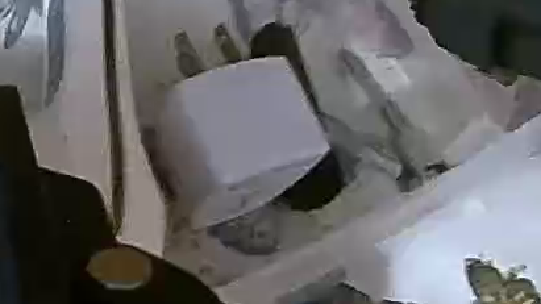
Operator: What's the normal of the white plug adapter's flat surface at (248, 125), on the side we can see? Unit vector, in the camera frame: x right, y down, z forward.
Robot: x=0.44, y=-0.39, z=-0.81
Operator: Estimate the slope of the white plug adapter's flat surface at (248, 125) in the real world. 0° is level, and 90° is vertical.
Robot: 8 degrees
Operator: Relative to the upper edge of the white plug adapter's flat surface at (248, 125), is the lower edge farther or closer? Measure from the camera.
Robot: Closer
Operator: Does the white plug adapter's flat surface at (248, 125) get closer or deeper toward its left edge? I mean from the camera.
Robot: Closer
